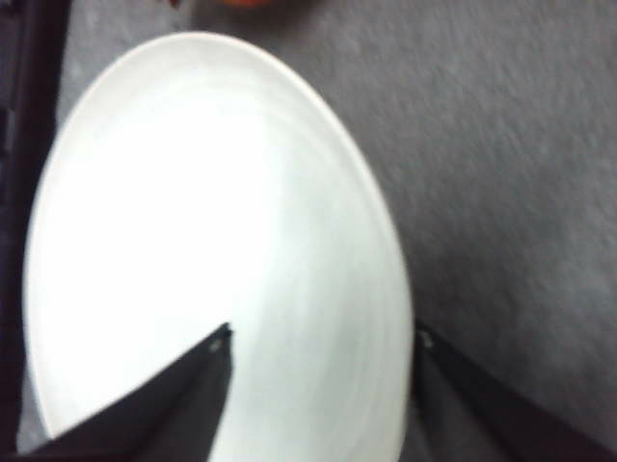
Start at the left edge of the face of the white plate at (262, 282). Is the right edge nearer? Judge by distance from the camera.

Yep

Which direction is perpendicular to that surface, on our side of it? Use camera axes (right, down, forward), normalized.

[-0.59, -0.03, -0.81]

